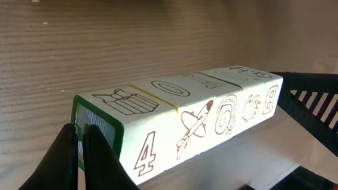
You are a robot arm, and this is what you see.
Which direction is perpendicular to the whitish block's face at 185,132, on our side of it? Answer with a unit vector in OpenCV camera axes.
(0.78, 0.32, -0.54)

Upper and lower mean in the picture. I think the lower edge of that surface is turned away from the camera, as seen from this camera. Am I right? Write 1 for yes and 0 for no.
1

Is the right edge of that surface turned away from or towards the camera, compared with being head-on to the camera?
Away.

